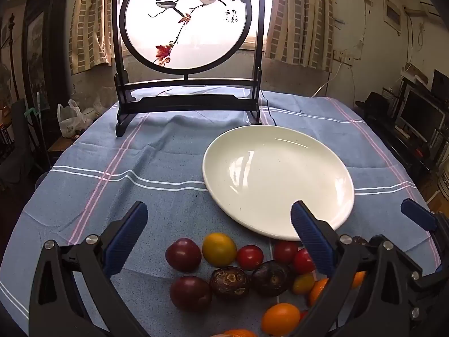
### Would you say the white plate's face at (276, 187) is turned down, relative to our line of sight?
no

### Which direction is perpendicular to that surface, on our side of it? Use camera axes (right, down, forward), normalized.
(0.06, -0.74, -0.67)

